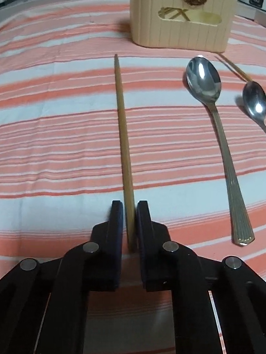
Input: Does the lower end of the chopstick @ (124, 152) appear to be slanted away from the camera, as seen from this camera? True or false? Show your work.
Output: Ends: lower (133, 251); upper (116, 54)
Axis, upper to lower (right, down, forward): [0.09, 0.86, -0.50]
Result: false
